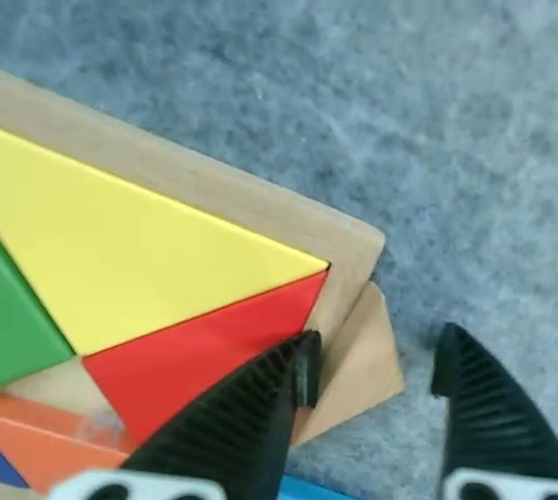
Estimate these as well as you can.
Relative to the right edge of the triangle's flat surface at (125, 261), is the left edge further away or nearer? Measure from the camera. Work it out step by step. Normal (right, down, forward): x=-0.15, y=0.35, z=-0.92
Result: Further away
